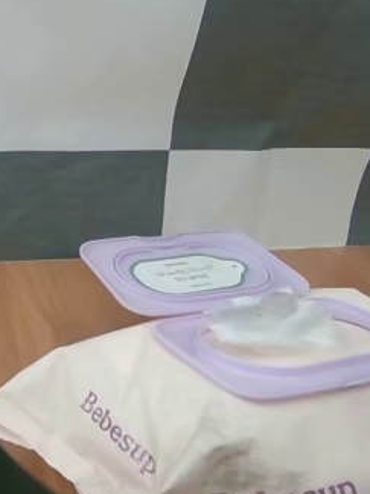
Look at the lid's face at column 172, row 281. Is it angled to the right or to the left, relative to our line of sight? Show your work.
Normal (right, down, forward): [0.25, -0.86, -0.44]
Result: right

